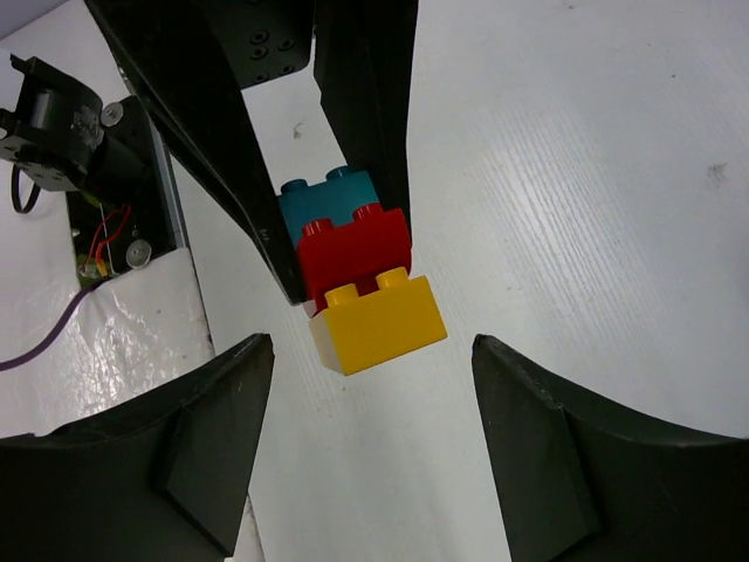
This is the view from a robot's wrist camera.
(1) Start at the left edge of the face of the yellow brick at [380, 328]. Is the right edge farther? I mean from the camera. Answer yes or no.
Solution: Yes
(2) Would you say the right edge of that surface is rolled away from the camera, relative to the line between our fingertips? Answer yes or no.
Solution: Yes
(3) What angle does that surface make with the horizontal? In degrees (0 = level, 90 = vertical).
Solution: 24 deg
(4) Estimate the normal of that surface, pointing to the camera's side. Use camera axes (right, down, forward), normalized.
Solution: [0.17, -0.17, -0.97]
